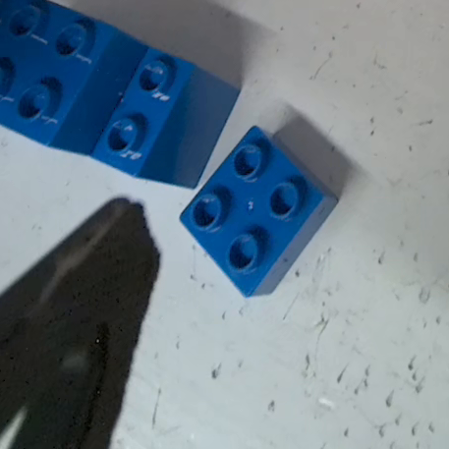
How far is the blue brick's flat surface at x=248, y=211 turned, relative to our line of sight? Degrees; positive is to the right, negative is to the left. -20
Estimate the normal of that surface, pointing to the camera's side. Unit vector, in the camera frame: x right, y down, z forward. (-0.36, -0.09, -0.93)
